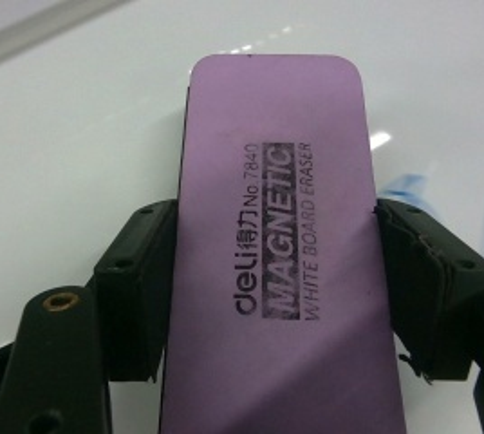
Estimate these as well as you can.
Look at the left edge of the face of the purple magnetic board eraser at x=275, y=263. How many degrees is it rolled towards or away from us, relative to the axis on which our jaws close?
0°.
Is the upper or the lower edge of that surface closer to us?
Lower.
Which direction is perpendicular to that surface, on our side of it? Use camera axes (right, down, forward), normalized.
x=0.00, y=-0.36, z=-0.93
